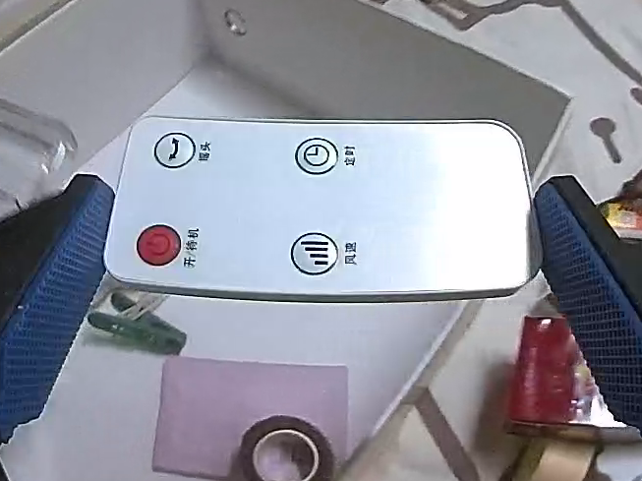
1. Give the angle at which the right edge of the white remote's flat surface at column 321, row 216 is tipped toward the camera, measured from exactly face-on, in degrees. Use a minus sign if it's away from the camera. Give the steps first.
Normal (right, down, forward): [-0.01, -0.29, -0.96]
Result: 1
